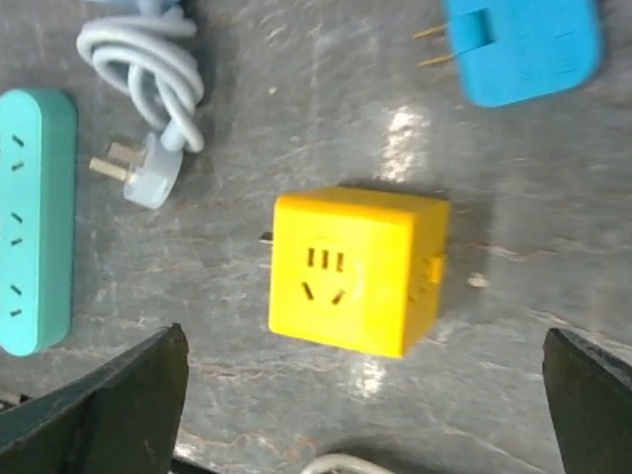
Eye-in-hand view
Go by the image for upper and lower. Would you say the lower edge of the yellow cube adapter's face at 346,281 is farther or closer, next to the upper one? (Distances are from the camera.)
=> Farther.
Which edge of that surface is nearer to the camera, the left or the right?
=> Right.
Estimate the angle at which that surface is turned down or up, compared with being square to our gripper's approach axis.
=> Up by 38°.
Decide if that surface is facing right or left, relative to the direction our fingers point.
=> Left.
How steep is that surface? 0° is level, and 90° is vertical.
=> 1°.
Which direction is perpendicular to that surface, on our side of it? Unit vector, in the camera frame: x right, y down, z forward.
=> x=-0.43, y=0.15, z=-0.89
